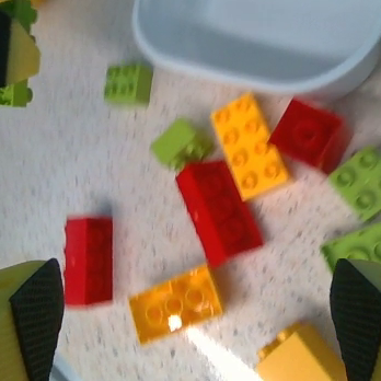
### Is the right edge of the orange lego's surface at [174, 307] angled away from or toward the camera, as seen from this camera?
Toward the camera.

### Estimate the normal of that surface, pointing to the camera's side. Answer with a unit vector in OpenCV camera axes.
(-0.44, -0.14, -0.88)

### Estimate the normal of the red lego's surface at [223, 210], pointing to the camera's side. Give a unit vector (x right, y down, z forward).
(0.47, -0.47, -0.74)

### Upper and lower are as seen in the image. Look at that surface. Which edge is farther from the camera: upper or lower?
The upper edge.

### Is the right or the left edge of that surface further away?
The right edge.

